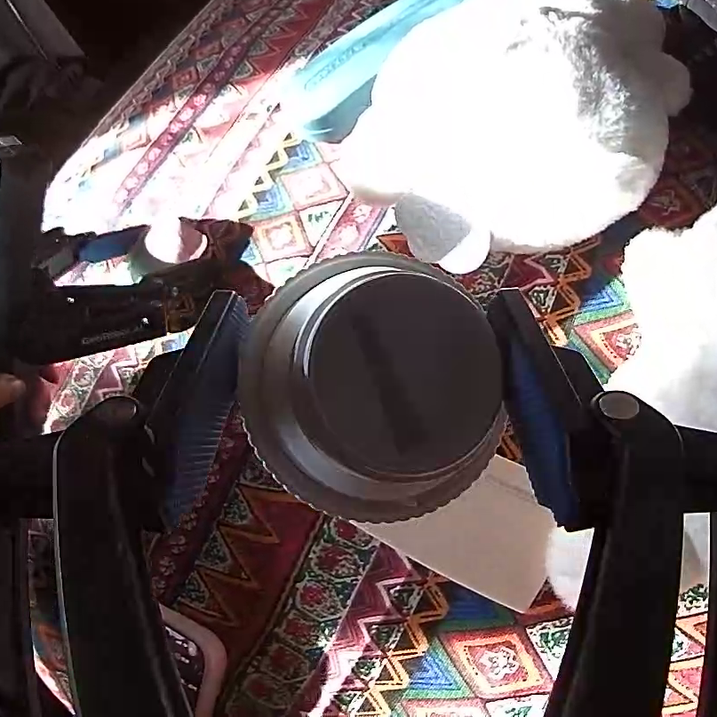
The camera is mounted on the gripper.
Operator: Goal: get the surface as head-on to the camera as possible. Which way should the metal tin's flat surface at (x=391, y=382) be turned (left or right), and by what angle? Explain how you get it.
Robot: Normal (right, down, forward): x=0.18, y=-0.10, z=-0.98
Result: turn it 14 degrees left
